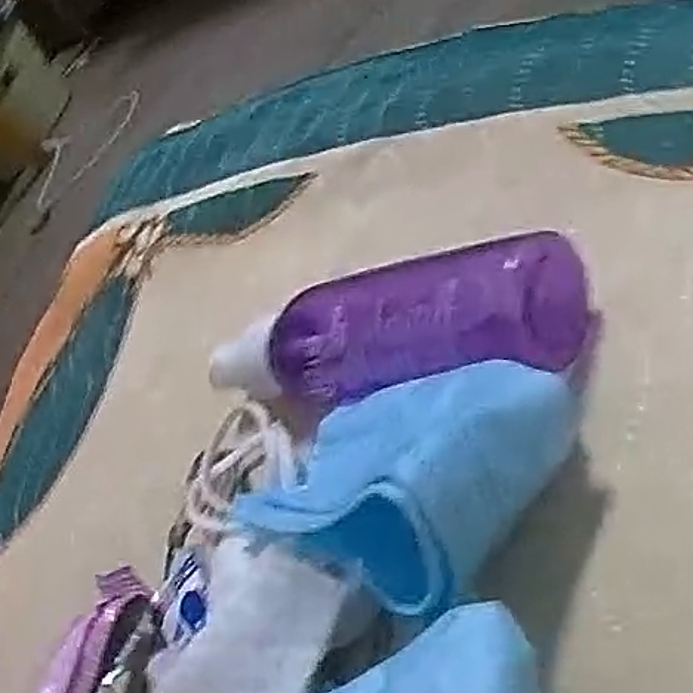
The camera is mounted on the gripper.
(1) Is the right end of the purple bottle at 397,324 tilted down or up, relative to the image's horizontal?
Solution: up
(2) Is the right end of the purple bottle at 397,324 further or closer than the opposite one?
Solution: closer
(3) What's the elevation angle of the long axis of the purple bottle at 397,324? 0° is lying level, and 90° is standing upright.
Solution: 1°
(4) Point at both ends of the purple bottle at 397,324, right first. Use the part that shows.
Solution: 590,283 and 211,381
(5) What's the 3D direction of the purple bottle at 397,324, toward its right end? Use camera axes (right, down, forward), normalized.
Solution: x=0.70, y=-0.14, z=-0.70
